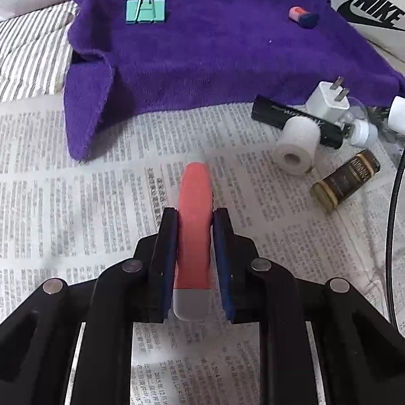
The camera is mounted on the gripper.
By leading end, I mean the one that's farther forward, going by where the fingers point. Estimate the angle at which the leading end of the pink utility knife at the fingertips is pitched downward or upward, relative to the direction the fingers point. 41° up
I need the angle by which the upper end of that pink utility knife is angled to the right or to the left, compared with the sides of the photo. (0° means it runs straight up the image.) 2° right
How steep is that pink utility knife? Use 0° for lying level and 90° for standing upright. 1°
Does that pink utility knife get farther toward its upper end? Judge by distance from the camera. yep
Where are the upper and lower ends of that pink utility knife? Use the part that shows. column 196, row 161 and column 191, row 321
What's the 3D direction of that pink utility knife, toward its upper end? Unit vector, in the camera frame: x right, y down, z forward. (0.02, -0.92, 0.38)
